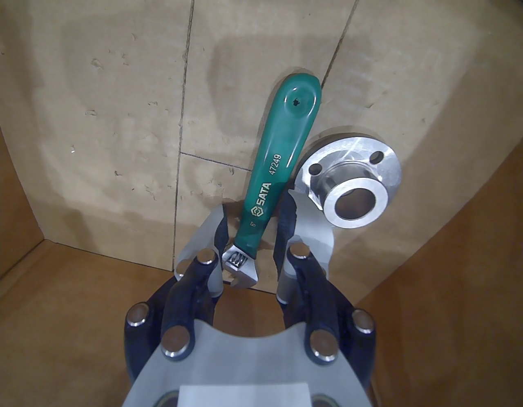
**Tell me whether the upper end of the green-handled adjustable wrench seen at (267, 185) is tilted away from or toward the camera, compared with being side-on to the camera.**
toward

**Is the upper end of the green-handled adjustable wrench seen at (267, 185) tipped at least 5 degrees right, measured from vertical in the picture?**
yes

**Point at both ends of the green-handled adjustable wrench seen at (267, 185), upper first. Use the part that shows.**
(307, 73) and (229, 284)

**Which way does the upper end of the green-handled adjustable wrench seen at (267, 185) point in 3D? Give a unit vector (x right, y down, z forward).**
[0.30, -0.80, -0.52]

